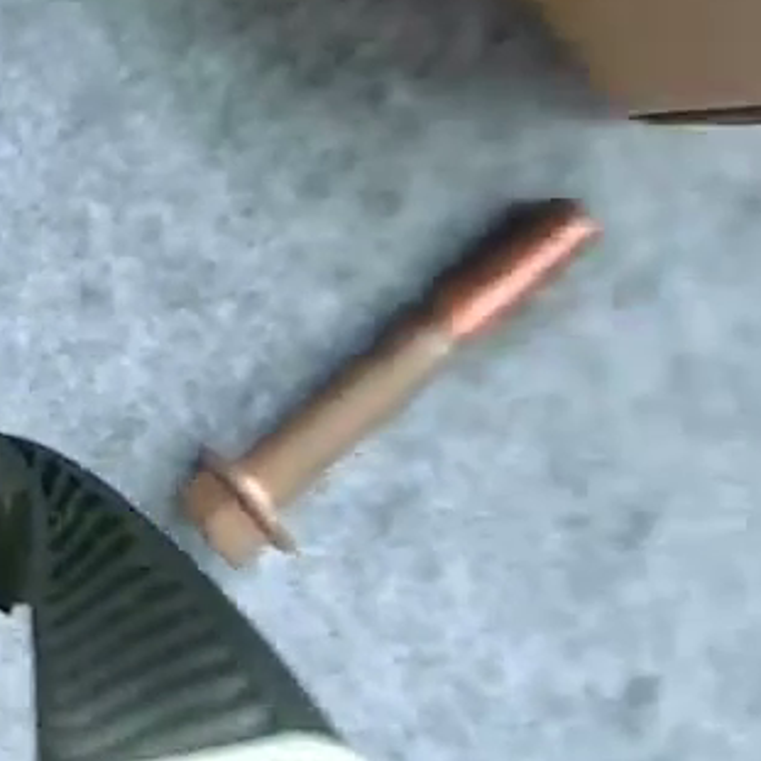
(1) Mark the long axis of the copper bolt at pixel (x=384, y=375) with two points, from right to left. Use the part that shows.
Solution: (x=578, y=204) and (x=203, y=535)
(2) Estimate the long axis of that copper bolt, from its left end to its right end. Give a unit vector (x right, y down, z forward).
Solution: (0.73, -0.68, 0.12)
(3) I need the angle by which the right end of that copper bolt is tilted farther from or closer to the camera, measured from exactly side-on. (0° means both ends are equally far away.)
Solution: Farther from the camera by 8°.
